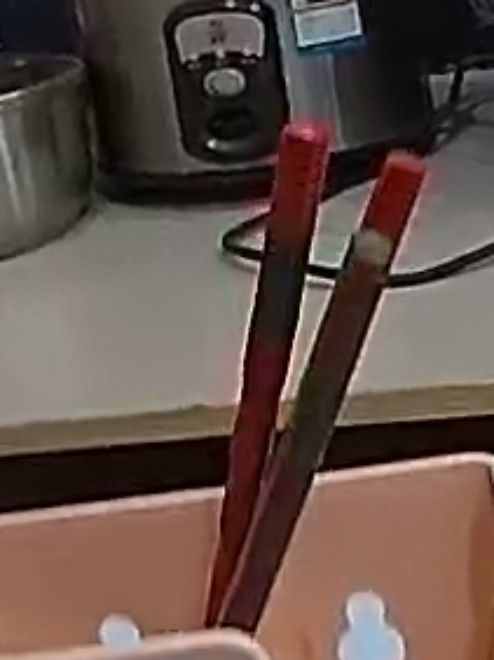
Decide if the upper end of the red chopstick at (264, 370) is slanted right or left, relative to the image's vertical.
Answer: right
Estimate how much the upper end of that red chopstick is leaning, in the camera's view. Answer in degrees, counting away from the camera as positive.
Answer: -32
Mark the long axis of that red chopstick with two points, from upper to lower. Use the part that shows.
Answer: (311, 119) and (216, 622)
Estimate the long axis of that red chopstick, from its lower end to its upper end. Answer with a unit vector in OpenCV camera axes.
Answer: x=0.15, y=-0.86, z=-0.49
